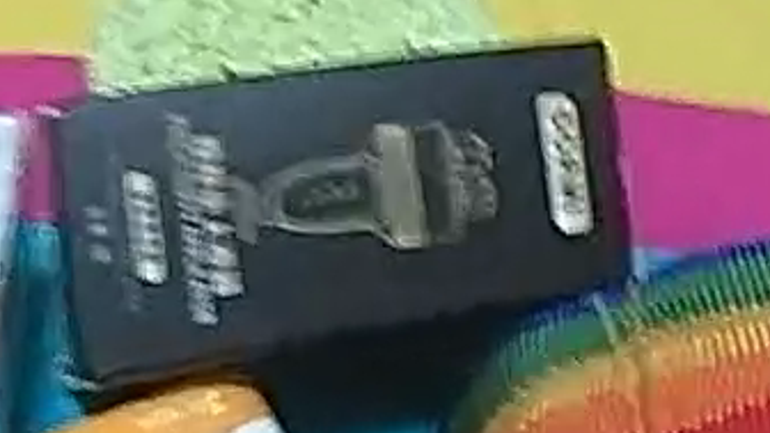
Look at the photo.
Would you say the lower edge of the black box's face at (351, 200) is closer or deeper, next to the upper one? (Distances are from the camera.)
closer
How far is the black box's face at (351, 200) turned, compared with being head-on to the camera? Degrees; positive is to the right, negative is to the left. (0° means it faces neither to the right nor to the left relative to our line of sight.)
11
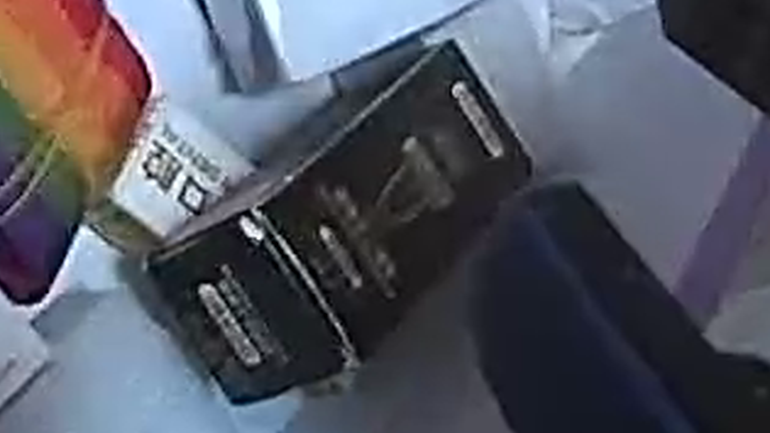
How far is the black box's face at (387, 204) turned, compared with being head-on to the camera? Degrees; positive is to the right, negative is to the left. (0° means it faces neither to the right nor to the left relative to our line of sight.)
46
